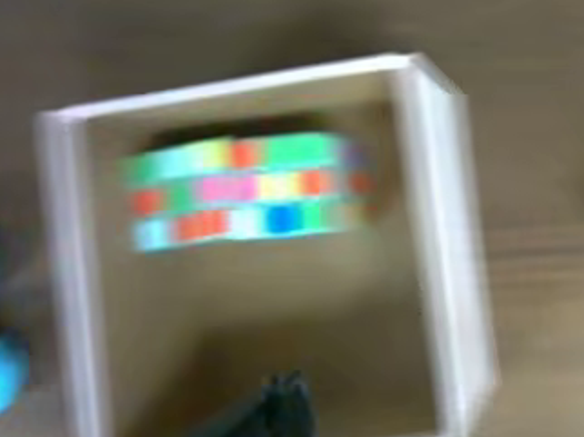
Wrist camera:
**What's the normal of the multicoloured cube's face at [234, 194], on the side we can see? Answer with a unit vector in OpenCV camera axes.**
[-0.45, 0.00, -0.89]

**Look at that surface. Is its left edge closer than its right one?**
No.

